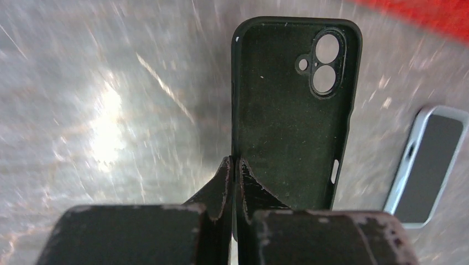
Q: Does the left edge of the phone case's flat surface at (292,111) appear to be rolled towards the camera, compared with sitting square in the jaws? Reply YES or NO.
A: YES
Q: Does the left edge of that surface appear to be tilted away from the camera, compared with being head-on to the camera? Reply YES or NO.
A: NO
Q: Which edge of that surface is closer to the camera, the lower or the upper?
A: the upper edge
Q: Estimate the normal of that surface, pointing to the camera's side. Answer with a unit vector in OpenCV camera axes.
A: [0.15, 0.26, -0.95]
